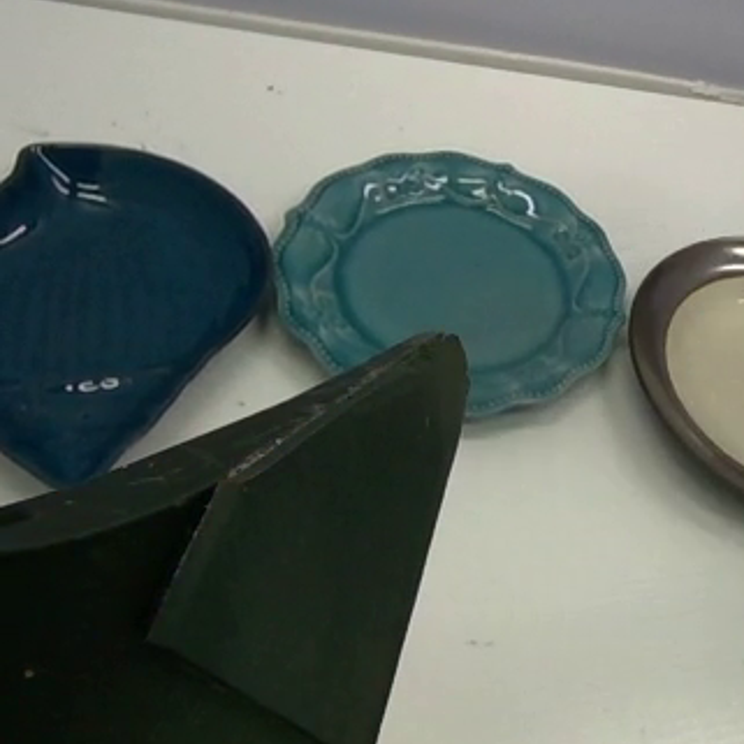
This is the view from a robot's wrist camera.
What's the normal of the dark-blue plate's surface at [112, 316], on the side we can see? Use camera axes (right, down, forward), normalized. [0.06, -0.59, -0.81]
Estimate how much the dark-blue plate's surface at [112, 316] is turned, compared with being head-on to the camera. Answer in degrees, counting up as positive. 40
